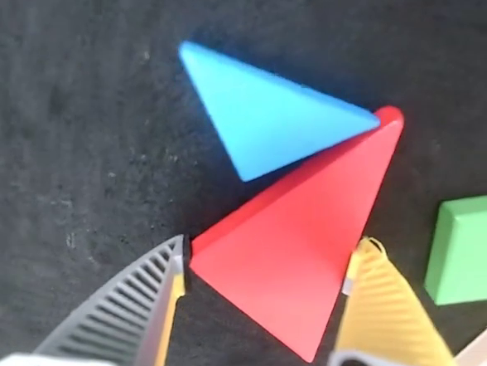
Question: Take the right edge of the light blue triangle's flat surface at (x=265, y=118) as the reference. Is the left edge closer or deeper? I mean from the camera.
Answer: Closer

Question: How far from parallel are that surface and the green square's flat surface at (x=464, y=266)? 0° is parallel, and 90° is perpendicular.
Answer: 3 degrees

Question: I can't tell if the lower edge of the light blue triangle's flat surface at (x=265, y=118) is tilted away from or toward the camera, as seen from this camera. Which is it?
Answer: Away

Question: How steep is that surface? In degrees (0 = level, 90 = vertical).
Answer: 1 degree

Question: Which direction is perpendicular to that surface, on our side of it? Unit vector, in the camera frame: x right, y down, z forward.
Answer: x=0.09, y=0.51, z=-0.86

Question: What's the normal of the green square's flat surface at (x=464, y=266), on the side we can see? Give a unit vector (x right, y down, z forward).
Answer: x=0.04, y=0.53, z=-0.84

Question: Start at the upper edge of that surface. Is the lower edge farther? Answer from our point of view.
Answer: Yes

